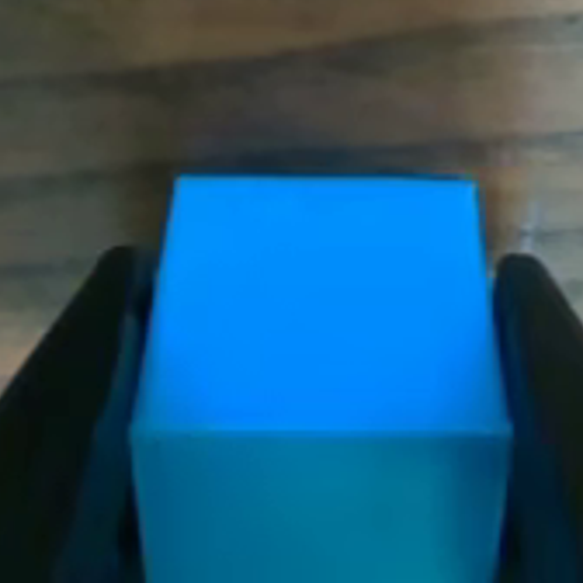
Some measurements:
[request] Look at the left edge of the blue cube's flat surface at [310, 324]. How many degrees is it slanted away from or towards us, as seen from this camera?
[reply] 0°
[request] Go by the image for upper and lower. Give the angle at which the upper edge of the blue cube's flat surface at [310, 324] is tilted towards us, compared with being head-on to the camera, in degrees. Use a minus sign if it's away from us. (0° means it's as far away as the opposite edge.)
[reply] -42
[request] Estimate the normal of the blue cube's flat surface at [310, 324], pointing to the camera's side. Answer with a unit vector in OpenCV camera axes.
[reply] [-0.02, -0.69, -0.72]
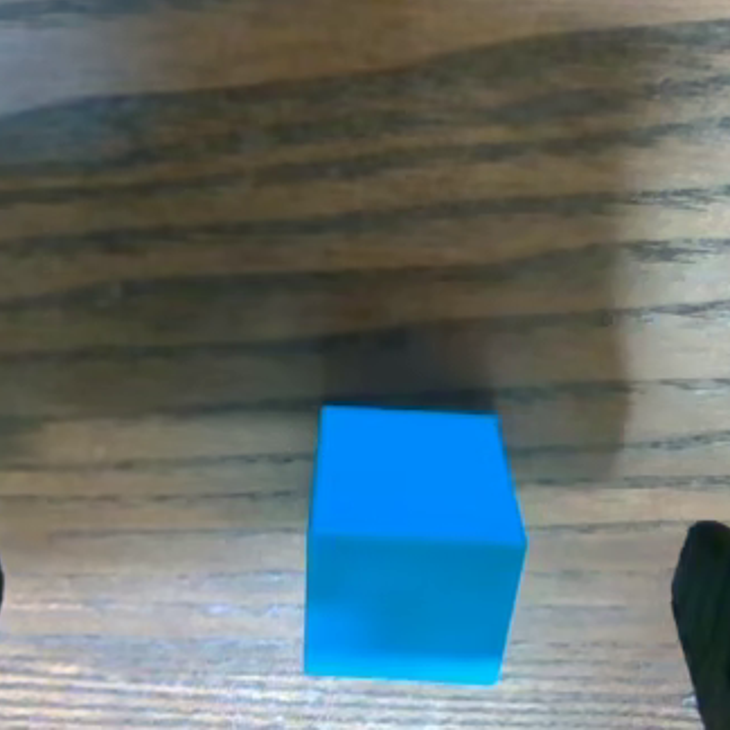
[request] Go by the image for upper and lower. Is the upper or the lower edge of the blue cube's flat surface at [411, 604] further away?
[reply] lower
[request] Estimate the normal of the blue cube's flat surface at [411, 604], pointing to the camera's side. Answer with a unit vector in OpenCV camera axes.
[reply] [0.02, 0.46, -0.89]
